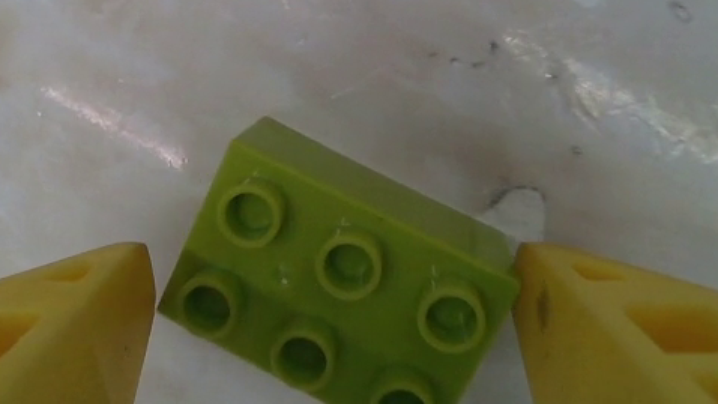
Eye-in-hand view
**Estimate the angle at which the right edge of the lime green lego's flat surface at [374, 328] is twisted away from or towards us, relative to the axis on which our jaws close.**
towards by 8 degrees

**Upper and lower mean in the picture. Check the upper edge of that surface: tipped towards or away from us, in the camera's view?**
towards

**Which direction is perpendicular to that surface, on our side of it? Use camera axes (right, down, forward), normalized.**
x=-0.09, y=0.34, z=-0.94

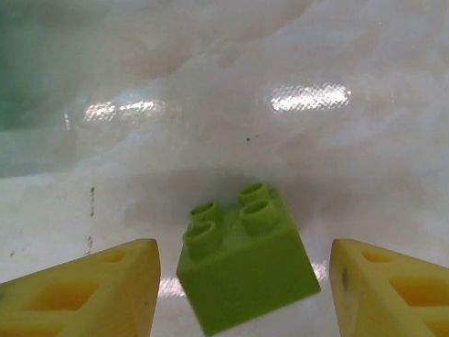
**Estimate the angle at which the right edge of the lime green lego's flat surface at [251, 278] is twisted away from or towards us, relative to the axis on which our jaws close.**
away by 3 degrees

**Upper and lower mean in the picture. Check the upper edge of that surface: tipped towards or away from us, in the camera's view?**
towards

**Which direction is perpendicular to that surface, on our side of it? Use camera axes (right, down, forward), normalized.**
x=0.00, y=0.21, z=-0.98

